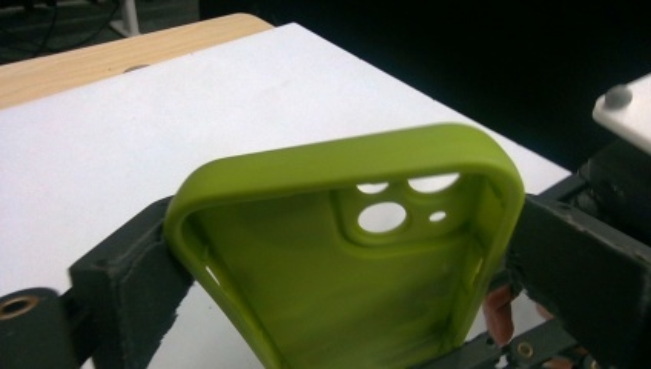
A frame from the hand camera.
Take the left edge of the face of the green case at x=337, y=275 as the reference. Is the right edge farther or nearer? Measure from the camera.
farther

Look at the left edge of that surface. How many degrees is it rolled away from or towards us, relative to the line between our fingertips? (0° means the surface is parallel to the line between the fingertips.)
8° towards

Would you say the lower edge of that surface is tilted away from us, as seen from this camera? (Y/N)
Y

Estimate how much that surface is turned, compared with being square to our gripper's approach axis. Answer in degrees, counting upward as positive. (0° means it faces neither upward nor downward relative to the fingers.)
-17

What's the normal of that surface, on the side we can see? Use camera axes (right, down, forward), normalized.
(0.13, 0.58, -0.80)

